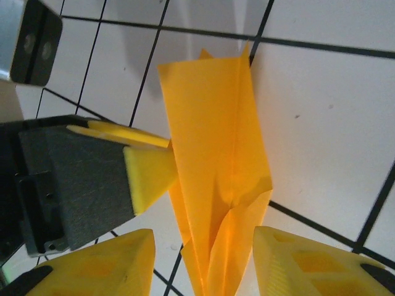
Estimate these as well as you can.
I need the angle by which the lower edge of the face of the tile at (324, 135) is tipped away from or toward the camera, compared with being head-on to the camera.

6° toward the camera

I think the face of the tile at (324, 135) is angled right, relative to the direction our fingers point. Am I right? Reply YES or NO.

NO

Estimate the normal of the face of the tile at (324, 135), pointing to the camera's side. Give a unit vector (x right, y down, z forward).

[-0.56, -0.06, -0.83]

